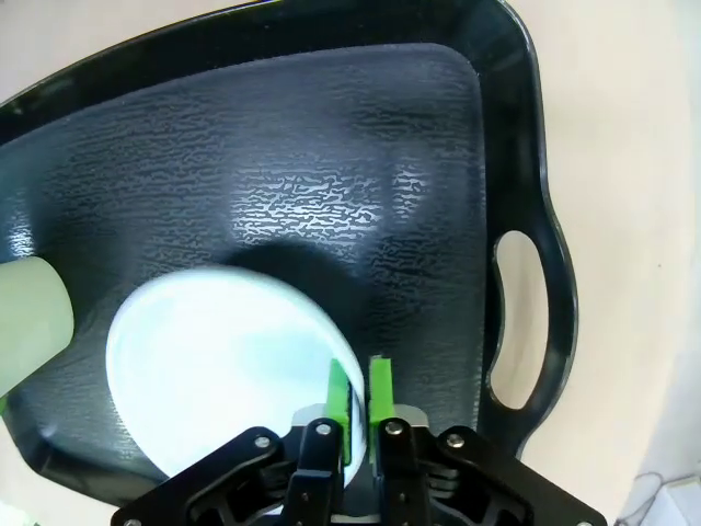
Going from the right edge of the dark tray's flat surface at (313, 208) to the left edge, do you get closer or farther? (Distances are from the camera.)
Farther

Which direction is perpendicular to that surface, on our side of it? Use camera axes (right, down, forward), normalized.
(-0.13, 0.24, -0.96)

